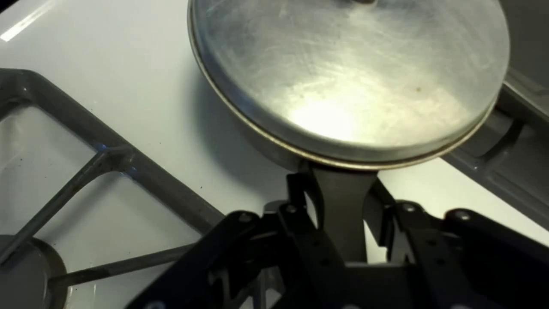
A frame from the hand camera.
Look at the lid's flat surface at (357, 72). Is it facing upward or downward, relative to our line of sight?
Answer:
up
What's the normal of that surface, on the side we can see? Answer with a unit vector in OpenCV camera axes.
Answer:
[0.06, -0.28, -0.96]
